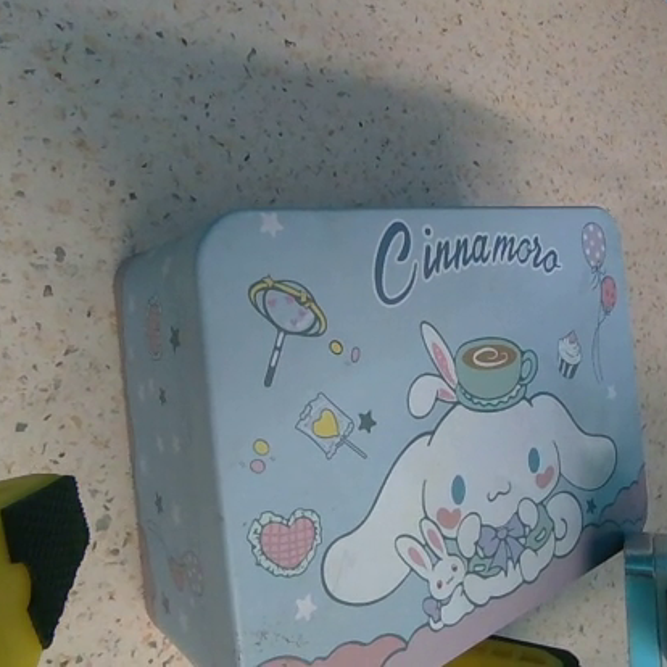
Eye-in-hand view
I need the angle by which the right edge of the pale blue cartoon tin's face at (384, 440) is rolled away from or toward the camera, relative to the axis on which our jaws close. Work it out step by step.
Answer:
Normal (right, down, forward): [0.55, -0.01, -0.83]
Line between the fingertips: [1.00, 0.01, -0.09]
Result: Away from the camera by 39°
